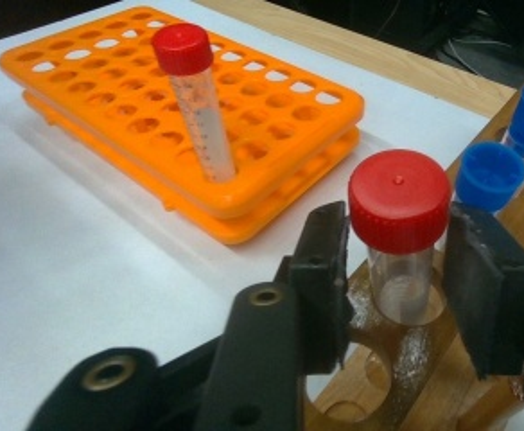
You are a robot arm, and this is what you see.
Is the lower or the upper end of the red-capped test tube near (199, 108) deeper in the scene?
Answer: lower
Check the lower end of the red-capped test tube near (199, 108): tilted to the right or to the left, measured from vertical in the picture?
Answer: right
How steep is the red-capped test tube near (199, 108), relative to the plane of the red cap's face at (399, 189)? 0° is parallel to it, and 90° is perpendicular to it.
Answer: 82 degrees
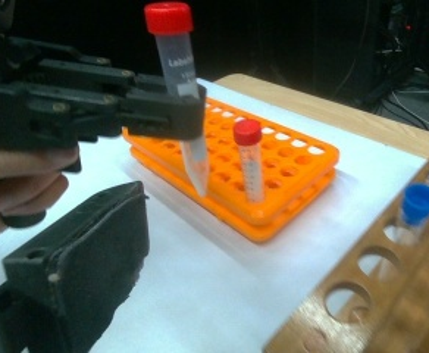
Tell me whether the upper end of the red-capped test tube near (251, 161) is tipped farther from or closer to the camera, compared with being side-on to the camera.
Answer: closer
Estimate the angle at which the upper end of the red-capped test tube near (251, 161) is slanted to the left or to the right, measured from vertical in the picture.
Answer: 7 degrees left
